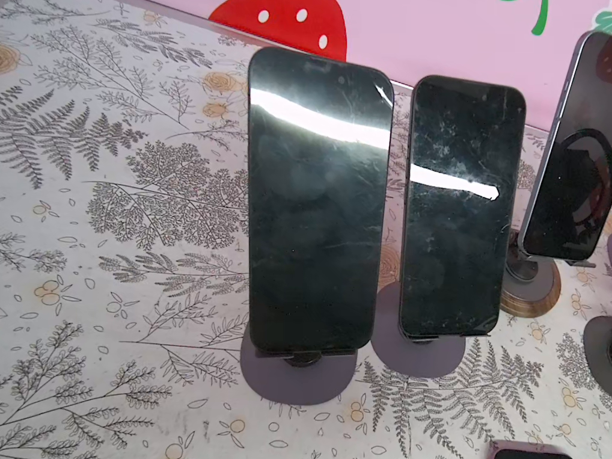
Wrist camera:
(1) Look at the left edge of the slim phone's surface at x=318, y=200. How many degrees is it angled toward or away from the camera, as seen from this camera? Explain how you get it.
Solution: Normal (right, down, forward): [0.06, 0.19, -0.98]
Result: Toward the camera by 5°.
